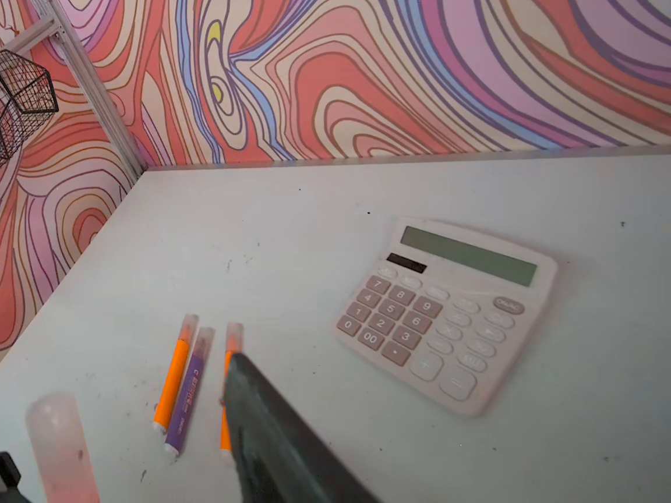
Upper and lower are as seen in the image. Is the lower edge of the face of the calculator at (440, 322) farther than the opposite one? no
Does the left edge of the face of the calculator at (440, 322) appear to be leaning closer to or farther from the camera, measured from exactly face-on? farther
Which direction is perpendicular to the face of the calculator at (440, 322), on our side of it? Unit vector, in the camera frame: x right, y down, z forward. (-0.28, -0.58, -0.76)
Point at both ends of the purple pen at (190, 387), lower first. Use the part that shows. (170, 454) and (207, 326)
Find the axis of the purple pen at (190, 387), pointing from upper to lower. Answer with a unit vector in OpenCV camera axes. (-0.07, 0.70, -0.72)
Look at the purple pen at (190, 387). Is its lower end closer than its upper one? yes
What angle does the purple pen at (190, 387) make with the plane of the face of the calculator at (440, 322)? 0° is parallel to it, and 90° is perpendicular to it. 9°
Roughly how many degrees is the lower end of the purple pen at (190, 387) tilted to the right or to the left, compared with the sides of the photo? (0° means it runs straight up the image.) 16° left
